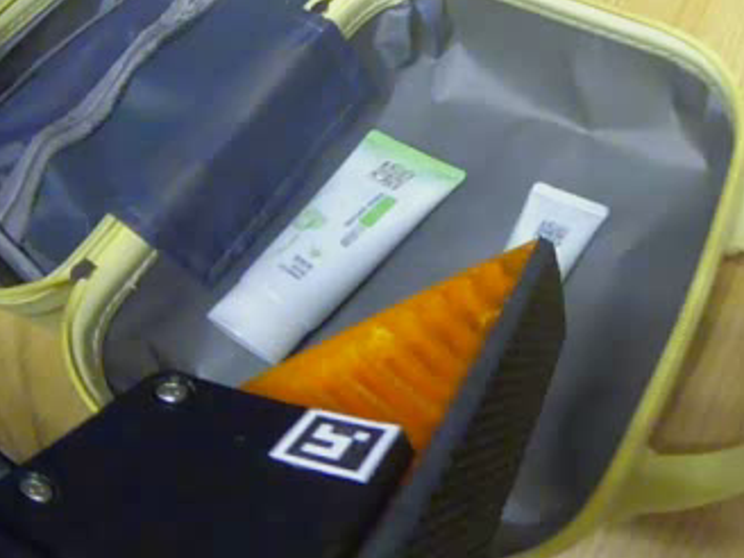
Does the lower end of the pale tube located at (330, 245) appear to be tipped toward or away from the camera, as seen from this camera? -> toward the camera
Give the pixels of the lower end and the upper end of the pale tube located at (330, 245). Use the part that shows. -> (240, 345) and (425, 143)
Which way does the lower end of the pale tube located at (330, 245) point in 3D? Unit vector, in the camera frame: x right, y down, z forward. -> [-0.54, 0.73, -0.43]
